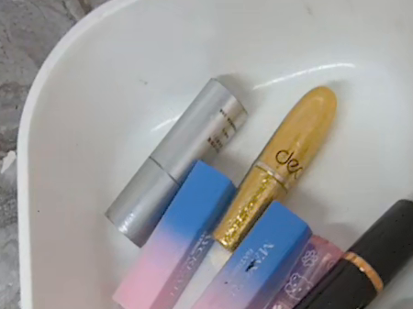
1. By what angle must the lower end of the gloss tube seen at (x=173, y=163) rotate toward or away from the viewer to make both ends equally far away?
Turn it 6 degrees away from the viewer
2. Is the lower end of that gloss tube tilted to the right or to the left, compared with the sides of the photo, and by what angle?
39 degrees to the left
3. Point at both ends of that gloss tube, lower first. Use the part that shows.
(x=119, y=231) and (x=231, y=91)
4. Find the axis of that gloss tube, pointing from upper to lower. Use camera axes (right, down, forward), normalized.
[-0.67, 0.73, -0.15]
